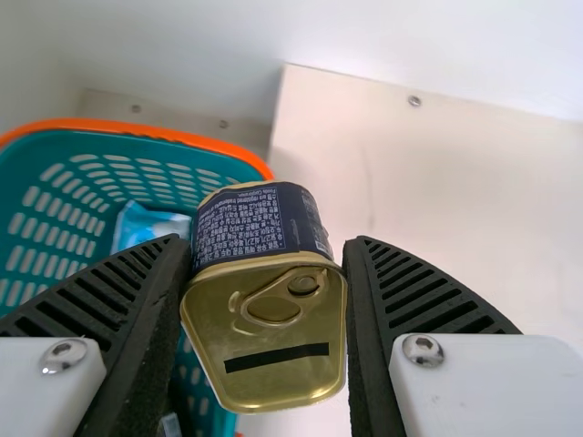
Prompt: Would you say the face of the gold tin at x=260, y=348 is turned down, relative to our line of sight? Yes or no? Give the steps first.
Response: Normal (right, down, forward): [0.09, 0.45, -0.89]
Result: yes

